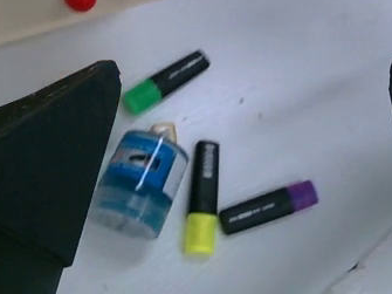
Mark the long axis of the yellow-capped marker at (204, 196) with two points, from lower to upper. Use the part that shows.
(200, 255) and (207, 141)
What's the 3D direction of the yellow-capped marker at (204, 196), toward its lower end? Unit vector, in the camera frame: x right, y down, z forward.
(-0.06, 0.93, -0.36)
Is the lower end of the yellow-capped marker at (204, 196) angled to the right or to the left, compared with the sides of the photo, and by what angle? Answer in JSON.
{"direction": "left", "degrees": 4}
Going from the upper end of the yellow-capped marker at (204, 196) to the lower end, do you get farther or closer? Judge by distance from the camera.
closer
